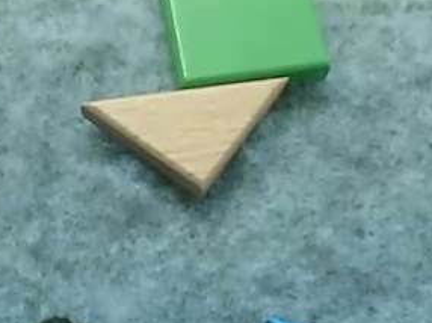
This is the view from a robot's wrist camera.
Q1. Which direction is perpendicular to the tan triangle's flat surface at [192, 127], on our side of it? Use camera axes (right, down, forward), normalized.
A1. x=0.13, y=-0.36, z=-0.92

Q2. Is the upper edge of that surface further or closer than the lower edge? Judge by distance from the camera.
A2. Further

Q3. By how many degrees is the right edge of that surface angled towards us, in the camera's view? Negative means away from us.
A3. -6

